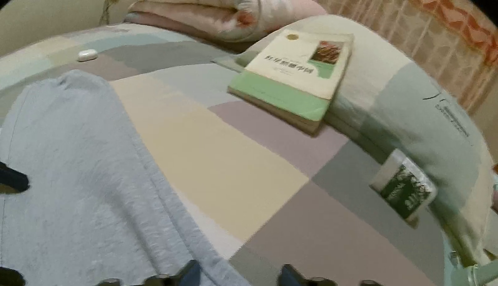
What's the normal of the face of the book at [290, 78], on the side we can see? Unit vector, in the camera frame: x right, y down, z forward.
(-0.11, -0.51, -0.85)

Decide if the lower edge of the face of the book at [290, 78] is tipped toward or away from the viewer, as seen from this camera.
Toward.

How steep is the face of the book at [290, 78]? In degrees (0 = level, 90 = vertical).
34 degrees.

